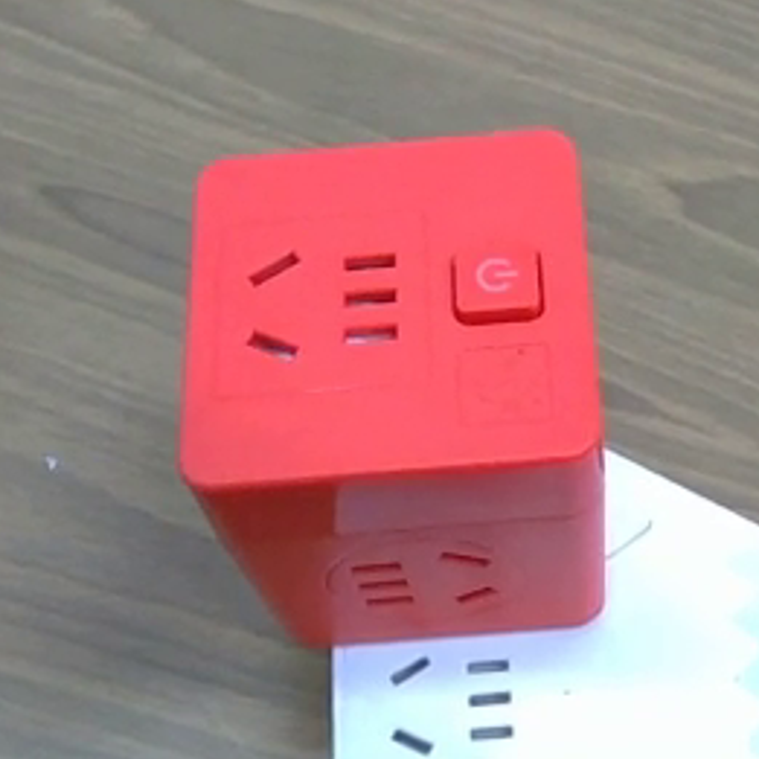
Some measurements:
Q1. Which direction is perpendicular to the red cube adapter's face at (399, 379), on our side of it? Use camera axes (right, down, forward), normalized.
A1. x=-0.07, y=-0.58, z=-0.81

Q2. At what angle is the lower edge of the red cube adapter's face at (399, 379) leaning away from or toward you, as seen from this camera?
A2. toward me by 35°

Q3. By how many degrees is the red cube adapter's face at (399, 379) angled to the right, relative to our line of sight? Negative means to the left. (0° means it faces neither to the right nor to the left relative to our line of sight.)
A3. -4

